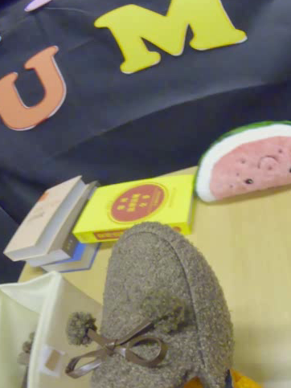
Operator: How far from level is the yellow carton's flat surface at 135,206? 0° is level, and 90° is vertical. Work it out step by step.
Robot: Normal (right, down, forward): (-0.30, -0.77, -0.57)
Up: (-0.44, -0.75, -0.49)
Result: 10 deg.
